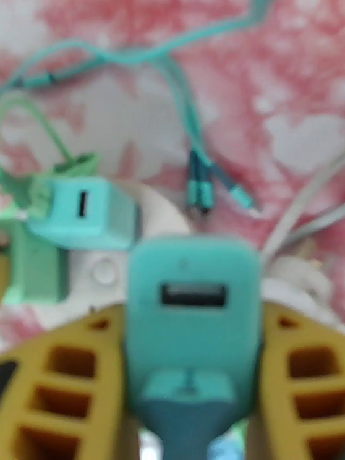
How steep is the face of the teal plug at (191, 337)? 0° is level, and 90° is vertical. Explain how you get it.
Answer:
Normal (right, down, forward): x=-0.10, y=-0.02, z=-0.99
Up: x=-0.20, y=-0.08, z=-0.98
Result: 7 deg
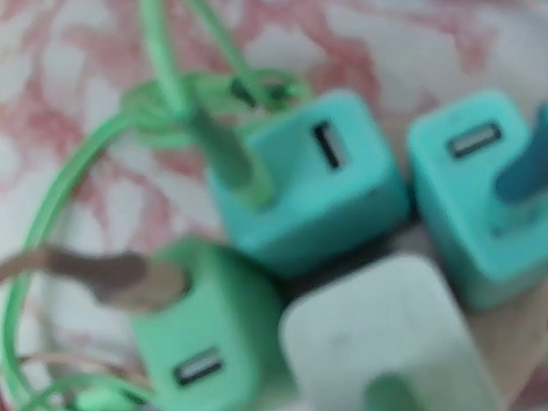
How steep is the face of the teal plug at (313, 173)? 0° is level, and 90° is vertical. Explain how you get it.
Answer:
Normal (right, down, forward): x=-0.28, y=-0.30, z=-0.91
Up: x=-0.29, y=-0.30, z=-0.91
Result: 1 deg
